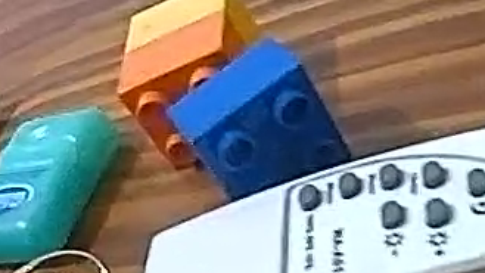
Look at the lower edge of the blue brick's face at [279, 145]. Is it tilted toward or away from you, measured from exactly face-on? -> Away from me
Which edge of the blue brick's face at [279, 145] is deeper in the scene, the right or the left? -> The right edge
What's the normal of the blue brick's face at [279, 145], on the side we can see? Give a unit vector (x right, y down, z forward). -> (0.31, 0.36, -0.88)
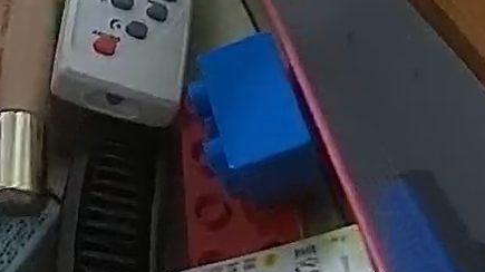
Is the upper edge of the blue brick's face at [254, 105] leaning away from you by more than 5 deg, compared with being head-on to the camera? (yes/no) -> Yes
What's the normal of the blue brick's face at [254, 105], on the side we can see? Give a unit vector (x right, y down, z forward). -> (-0.21, -0.40, -0.89)
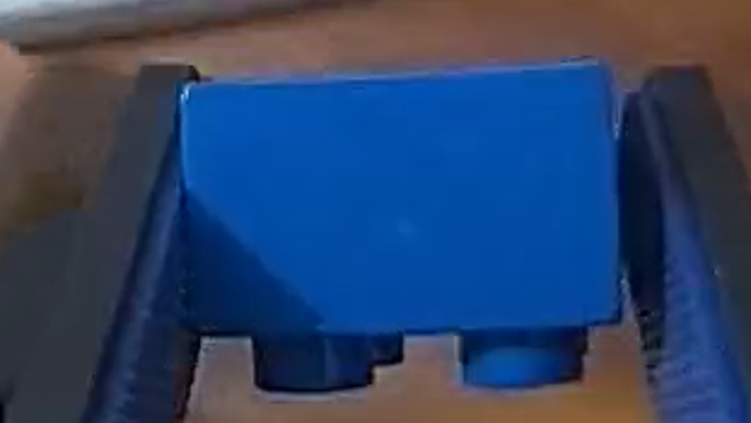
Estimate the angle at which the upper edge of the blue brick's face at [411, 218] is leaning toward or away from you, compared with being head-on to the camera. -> 2 deg away from me
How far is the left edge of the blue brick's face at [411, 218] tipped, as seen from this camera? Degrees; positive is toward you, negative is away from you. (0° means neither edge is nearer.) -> -5
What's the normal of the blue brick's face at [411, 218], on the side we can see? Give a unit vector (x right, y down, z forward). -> (-0.12, -0.04, -0.99)
